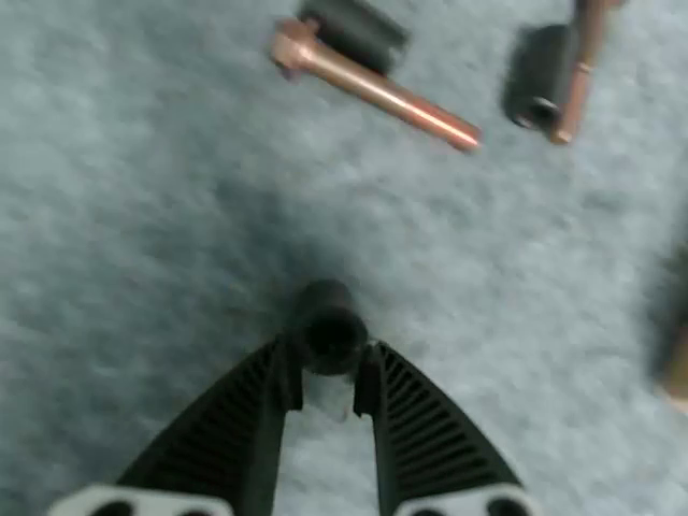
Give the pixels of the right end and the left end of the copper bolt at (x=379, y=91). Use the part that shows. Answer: (x=479, y=144) and (x=273, y=35)
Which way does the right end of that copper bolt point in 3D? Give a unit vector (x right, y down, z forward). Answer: (0.90, 0.38, 0.23)
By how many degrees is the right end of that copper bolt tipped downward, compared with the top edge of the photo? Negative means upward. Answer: 28
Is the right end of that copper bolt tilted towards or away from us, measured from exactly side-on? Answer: Away
